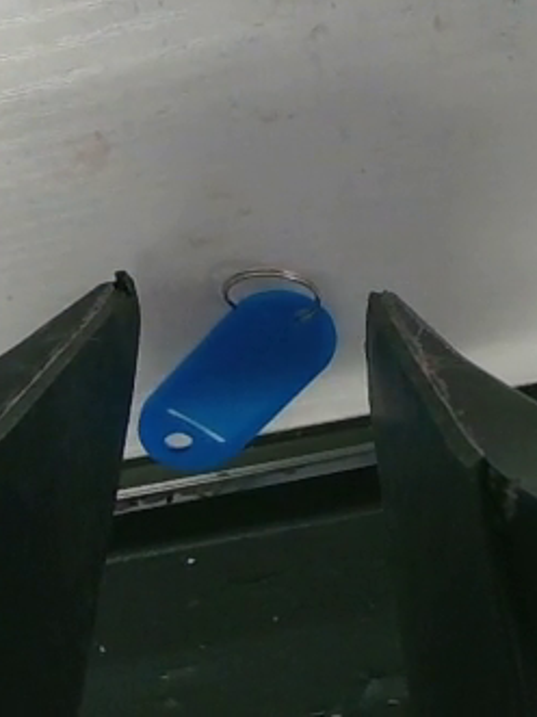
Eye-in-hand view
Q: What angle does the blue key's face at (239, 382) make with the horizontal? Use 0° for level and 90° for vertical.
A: 3°
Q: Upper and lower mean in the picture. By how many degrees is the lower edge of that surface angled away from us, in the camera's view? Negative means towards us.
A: 35
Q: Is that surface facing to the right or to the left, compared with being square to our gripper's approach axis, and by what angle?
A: 3° to the right
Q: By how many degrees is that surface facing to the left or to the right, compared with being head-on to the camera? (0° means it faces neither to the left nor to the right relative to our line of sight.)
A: 0°
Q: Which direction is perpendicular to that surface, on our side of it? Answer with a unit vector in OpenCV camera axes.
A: x=0.03, y=0.55, z=-0.84
